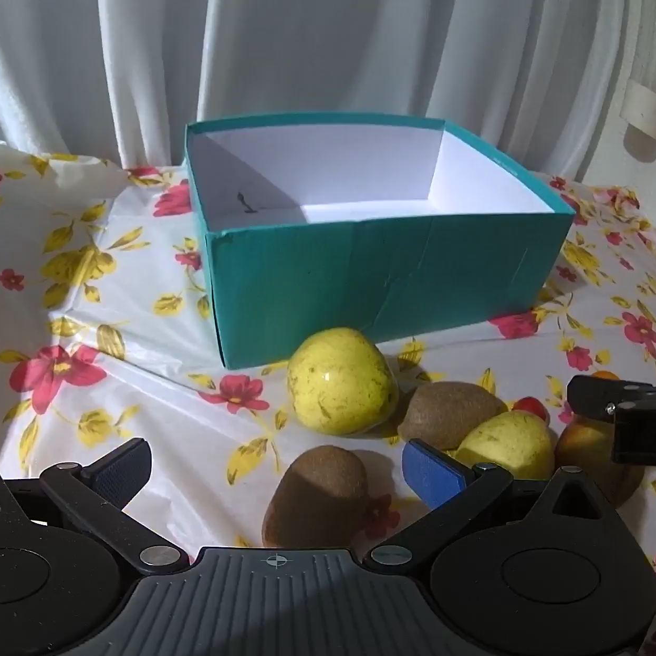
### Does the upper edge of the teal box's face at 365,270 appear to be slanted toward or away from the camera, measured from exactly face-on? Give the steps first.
Normal (right, down, forward): (0.32, 0.72, -0.62)
Result: Toward

